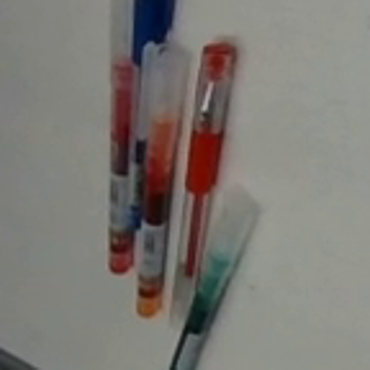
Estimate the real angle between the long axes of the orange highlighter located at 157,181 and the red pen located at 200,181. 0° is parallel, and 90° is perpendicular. 5 deg
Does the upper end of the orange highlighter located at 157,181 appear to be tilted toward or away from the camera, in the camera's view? Toward the camera
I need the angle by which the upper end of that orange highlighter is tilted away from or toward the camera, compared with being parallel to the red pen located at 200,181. Away from the camera by 4 deg
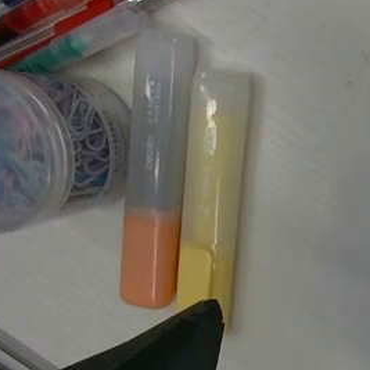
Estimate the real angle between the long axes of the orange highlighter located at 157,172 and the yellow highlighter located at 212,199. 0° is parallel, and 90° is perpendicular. 3 deg
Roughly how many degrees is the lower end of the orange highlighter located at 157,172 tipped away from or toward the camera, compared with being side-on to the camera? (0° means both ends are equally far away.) Away from the camera by 1 deg
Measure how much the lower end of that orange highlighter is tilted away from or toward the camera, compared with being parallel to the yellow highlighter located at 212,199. Toward the camera by 3 deg
